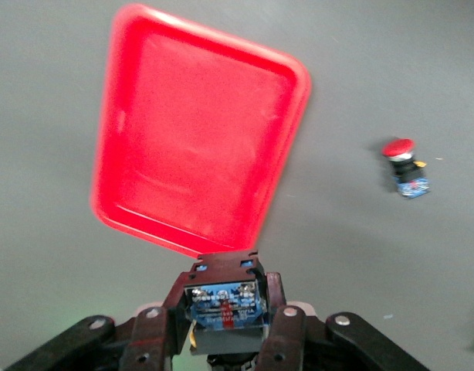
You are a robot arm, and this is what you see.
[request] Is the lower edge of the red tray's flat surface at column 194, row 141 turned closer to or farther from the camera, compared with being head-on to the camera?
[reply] farther
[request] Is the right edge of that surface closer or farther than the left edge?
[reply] closer
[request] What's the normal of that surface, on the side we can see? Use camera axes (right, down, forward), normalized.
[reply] (-0.17, 0.32, -0.93)
